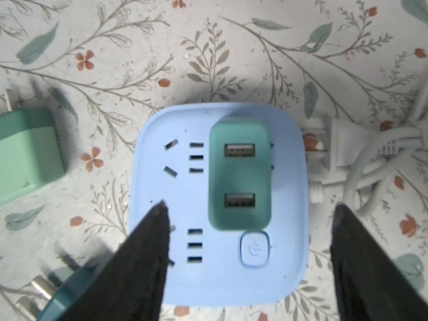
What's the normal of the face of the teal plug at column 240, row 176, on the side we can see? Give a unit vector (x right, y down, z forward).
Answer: (-0.11, 0.16, -0.98)
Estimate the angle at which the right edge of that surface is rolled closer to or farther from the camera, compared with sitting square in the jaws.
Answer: 0 deg
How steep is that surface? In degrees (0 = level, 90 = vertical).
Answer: 2 deg
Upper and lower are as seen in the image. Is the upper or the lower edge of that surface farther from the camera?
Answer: lower
